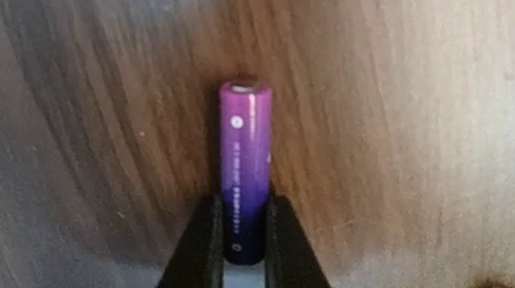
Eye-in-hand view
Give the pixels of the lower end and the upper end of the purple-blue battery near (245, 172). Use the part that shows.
(242, 263) and (248, 82)
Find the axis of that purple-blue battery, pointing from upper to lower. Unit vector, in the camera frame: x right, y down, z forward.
(-0.03, 0.93, 0.36)
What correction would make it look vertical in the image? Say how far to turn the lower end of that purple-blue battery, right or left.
turn it right by 2 deg
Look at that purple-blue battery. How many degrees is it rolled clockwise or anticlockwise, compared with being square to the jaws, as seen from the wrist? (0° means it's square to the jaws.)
clockwise by 1 deg
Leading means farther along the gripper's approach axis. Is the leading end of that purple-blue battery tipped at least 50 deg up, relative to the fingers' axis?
yes
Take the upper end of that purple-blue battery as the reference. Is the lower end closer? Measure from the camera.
no
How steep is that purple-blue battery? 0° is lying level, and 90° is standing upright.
3 deg
